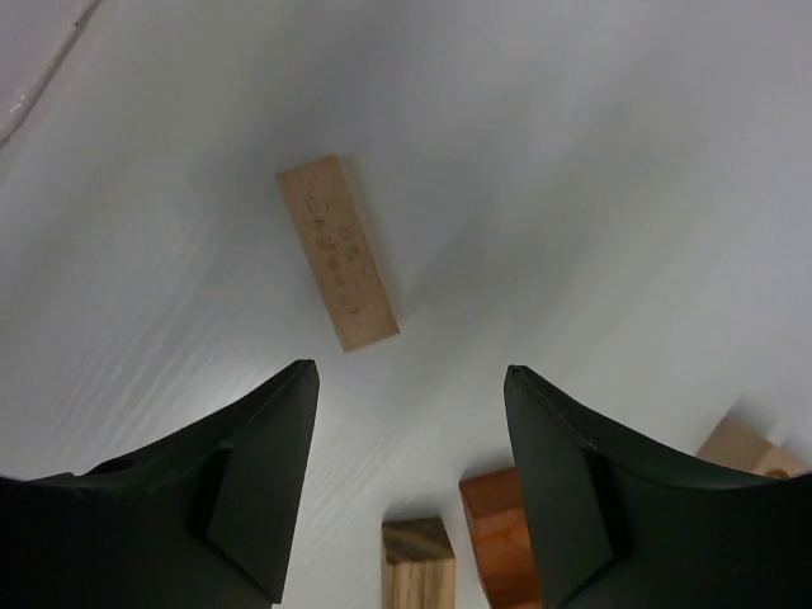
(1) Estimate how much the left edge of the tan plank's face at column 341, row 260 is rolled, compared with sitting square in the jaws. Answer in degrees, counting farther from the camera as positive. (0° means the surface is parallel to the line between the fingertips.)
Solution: -5
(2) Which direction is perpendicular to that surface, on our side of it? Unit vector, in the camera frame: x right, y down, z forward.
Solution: [0.08, 0.16, -0.98]
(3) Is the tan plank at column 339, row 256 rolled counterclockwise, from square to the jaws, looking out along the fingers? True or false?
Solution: true
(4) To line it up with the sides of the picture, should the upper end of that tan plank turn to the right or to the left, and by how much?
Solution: turn it right by 18 degrees
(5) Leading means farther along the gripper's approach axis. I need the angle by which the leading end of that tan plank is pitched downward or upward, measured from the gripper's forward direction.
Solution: up by 53 degrees
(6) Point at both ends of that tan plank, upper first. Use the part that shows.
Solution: column 308, row 162 and column 369, row 344
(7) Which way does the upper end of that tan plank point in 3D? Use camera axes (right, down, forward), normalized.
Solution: [-0.29, -0.94, -0.19]
